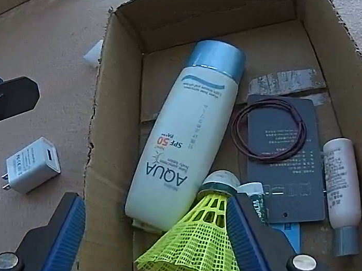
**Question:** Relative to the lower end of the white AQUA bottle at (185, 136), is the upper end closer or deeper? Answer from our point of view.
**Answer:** deeper

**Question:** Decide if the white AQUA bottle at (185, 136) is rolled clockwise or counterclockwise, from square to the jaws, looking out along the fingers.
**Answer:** clockwise

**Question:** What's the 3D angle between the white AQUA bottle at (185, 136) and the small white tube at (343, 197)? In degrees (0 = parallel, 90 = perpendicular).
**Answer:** 21°

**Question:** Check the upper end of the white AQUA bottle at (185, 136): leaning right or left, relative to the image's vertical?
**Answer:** right

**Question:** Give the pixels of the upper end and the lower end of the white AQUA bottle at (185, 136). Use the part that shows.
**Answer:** (223, 42) and (145, 230)

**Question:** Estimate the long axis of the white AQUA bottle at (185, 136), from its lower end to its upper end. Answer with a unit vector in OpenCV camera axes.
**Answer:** [0.37, -0.88, 0.31]

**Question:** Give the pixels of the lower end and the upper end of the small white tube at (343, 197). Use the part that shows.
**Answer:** (347, 255) and (335, 139)

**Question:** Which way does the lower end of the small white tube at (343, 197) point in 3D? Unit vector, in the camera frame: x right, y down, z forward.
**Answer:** [-0.03, 0.91, -0.42]

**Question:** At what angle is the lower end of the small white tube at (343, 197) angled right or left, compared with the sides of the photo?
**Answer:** 6° right

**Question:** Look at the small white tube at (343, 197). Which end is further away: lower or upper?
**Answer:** the upper end

